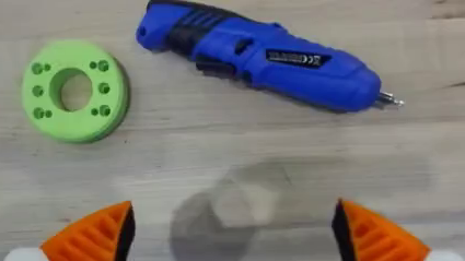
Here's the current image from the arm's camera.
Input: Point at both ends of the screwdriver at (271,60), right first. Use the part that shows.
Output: (404,102) and (139,18)
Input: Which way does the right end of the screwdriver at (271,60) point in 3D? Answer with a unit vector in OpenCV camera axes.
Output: (0.94, 0.32, -0.12)
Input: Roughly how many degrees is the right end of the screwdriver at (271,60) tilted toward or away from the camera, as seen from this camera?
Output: toward by 5°
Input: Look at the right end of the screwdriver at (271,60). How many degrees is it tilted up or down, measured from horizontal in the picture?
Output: down by 18°
